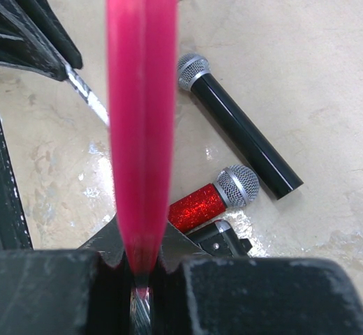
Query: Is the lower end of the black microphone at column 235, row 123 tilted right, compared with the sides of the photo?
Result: yes
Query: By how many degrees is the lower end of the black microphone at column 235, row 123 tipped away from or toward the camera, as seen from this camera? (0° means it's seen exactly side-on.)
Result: 17 deg toward
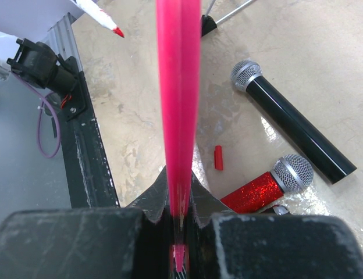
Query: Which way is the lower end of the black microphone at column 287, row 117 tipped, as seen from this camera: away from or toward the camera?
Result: toward
